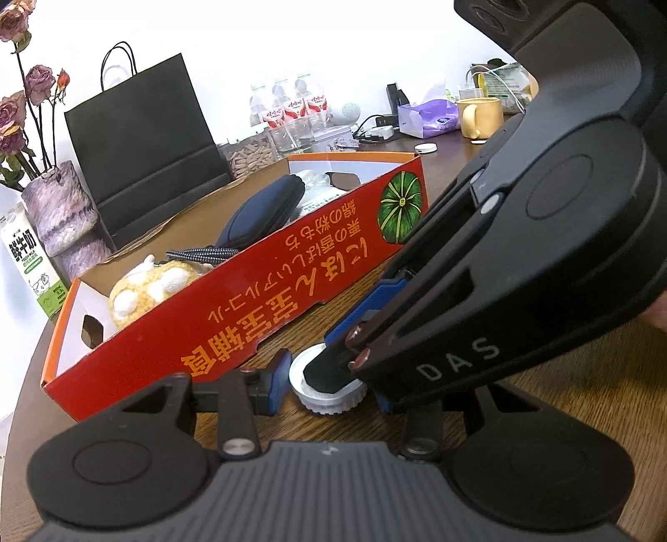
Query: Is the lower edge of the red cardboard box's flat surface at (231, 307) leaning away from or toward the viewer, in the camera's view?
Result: Away
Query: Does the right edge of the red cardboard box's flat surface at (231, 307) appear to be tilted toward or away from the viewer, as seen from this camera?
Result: Away
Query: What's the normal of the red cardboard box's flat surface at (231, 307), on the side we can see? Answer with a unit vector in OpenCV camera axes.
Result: x=0.62, y=0.32, z=-0.72
